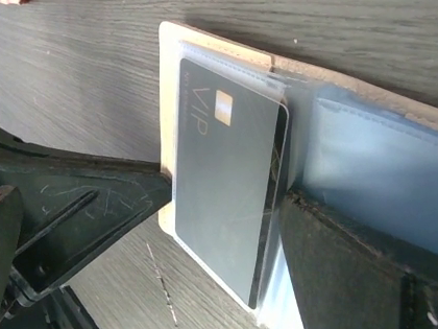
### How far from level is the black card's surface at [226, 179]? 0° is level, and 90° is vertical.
2°

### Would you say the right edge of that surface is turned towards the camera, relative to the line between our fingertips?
yes

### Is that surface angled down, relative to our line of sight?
yes

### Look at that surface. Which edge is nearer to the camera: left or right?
right

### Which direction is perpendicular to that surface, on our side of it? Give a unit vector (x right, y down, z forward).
(-0.78, 0.26, -0.58)

